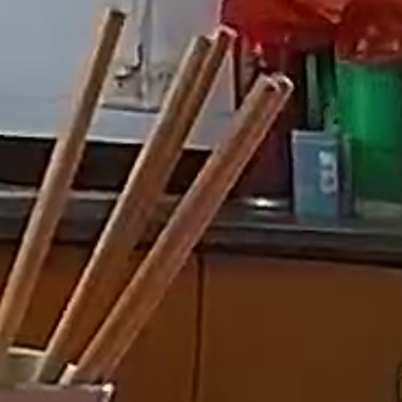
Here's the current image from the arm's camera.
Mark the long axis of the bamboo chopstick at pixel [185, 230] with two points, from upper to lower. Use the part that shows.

[279, 74] and [84, 385]

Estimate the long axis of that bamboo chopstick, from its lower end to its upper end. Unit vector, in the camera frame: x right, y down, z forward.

x=0.55, y=-0.83, z=-0.12

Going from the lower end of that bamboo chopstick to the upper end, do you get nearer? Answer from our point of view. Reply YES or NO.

YES

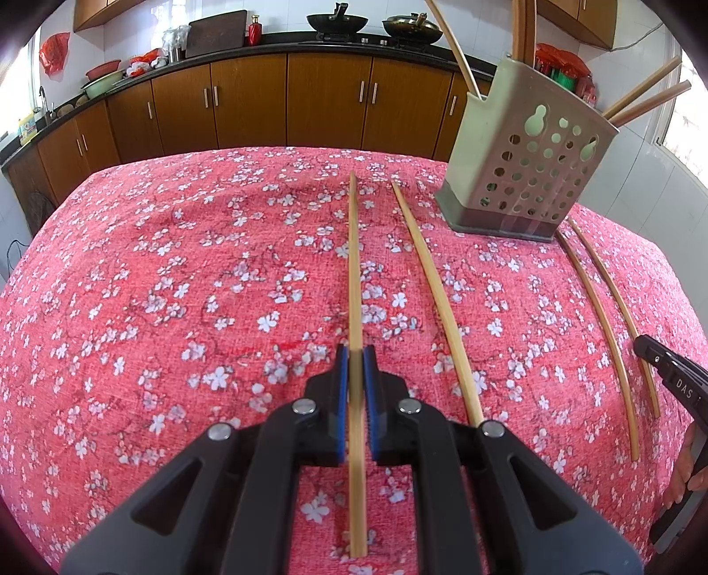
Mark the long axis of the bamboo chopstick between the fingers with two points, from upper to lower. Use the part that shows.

[352, 171] and [358, 557]

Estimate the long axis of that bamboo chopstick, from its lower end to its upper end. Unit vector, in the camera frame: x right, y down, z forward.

x=-0.01, y=-0.79, z=0.62

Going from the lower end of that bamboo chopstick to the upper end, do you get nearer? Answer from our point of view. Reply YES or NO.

NO

